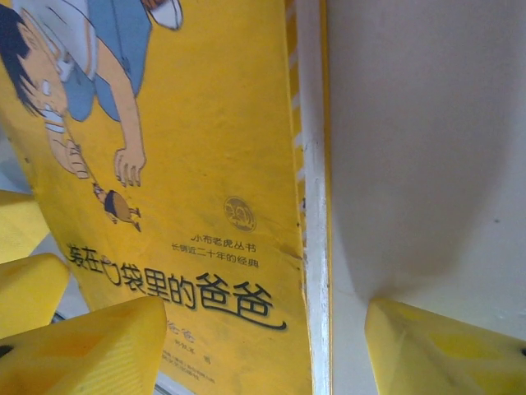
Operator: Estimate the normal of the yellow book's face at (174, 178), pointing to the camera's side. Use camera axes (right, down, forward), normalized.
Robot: x=-0.48, y=0.44, z=-0.76
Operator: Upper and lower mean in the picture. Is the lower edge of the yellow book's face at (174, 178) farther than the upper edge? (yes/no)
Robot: yes
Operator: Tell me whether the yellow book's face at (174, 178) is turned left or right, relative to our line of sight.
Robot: left
